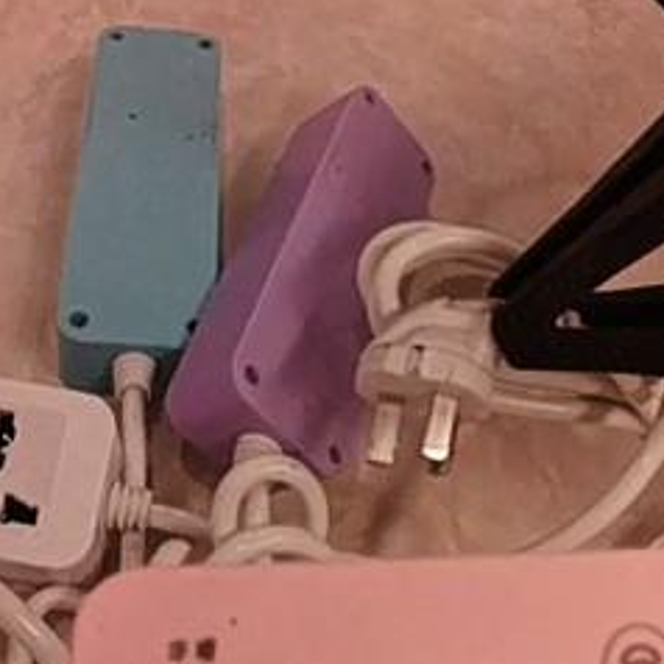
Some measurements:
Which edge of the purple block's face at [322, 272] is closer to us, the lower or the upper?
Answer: Lower.
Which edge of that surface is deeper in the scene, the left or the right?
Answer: Right.
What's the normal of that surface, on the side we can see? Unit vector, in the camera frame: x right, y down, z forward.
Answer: [0.72, -0.29, -0.63]
